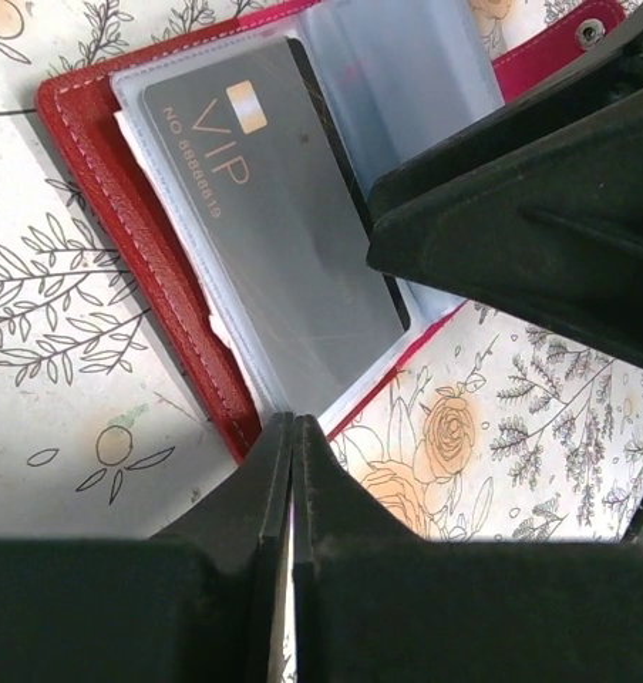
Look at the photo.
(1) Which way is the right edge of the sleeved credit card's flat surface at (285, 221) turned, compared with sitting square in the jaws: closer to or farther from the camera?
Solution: farther from the camera
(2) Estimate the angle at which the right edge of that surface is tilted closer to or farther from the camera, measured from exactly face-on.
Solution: 41° farther from the camera
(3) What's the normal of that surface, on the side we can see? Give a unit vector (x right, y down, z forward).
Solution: (0.69, -0.05, -0.72)
